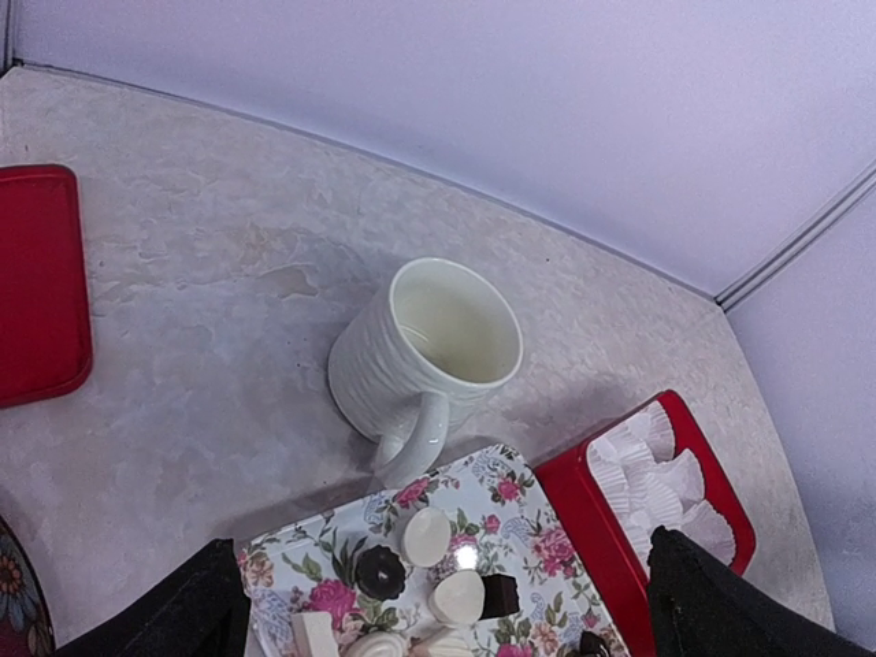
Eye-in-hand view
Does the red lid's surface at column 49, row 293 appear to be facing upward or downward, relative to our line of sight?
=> Up
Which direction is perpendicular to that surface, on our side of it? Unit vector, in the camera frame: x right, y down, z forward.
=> [0.48, -0.54, -0.69]
